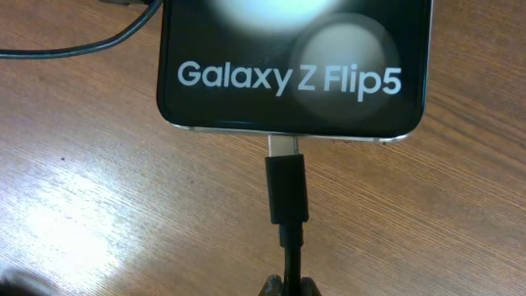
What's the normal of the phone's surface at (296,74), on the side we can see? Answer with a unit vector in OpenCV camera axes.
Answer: [-0.15, 0.02, -0.99]
